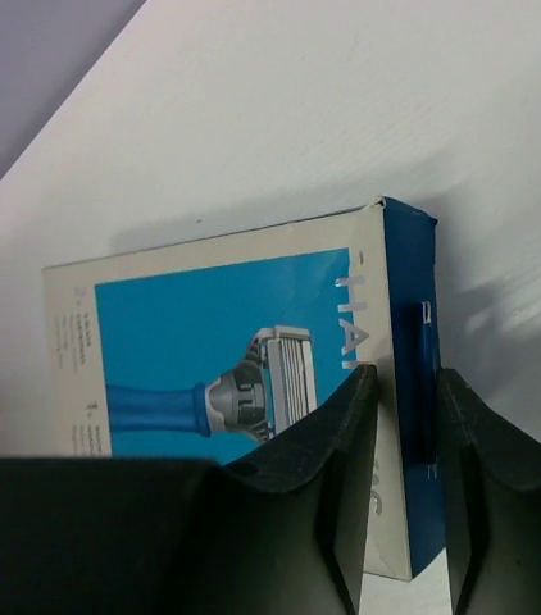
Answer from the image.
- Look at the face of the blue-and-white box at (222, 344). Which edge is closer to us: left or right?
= the right edge
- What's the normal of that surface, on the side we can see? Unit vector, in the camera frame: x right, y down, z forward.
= x=-0.67, y=0.03, z=-0.74
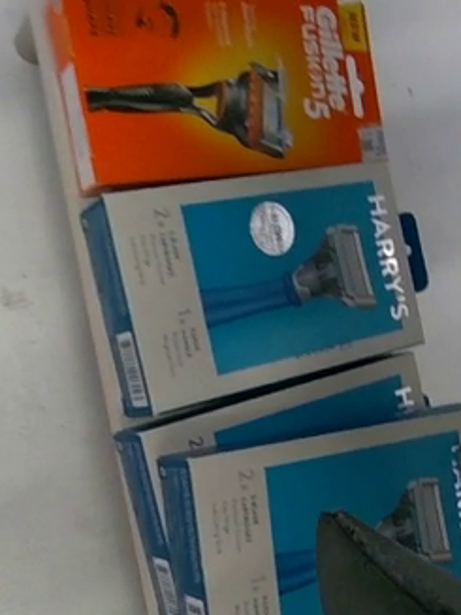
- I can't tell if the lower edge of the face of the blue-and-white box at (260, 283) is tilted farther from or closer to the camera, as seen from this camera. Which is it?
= closer to the camera
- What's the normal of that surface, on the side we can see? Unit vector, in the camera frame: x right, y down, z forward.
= x=0.52, y=-0.16, z=-0.84
